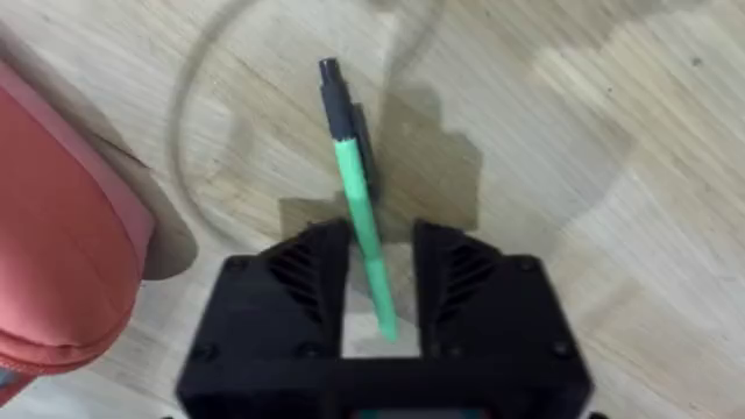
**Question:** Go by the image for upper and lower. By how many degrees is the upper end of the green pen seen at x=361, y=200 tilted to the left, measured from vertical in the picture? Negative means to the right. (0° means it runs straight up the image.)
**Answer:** 12

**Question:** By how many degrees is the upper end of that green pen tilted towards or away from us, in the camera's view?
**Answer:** Towards by 26 degrees.

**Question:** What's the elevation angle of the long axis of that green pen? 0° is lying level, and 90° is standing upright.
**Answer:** 0 degrees.

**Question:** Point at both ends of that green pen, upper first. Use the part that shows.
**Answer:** x=331, y=57 and x=390, y=340

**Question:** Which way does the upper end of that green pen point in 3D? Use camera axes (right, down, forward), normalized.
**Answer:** (-0.18, -0.89, -0.41)

